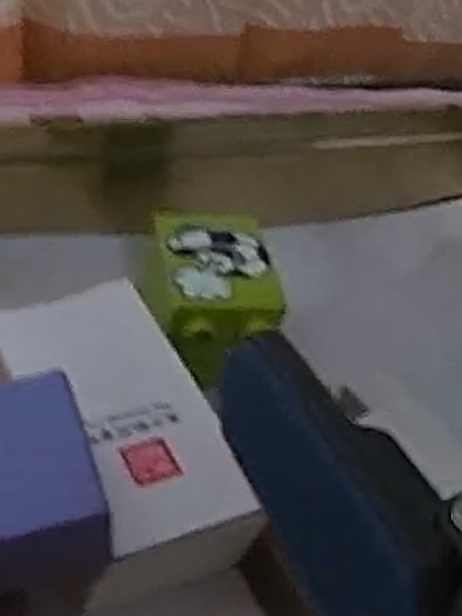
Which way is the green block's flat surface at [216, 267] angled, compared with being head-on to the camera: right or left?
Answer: right
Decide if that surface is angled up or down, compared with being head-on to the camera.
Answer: up
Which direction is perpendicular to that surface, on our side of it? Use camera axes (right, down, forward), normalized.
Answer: [0.23, -0.72, -0.65]
